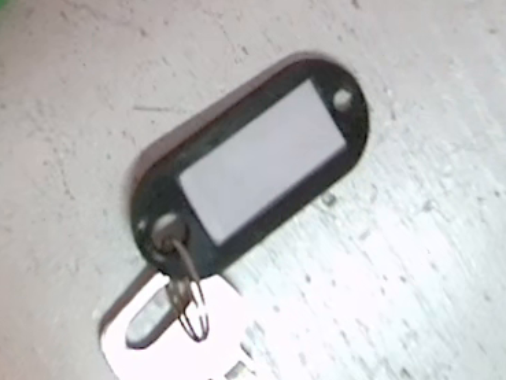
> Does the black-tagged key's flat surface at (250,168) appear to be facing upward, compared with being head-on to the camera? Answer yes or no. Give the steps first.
Normal (right, down, forward): (0.27, 0.21, -0.94)
Result: no
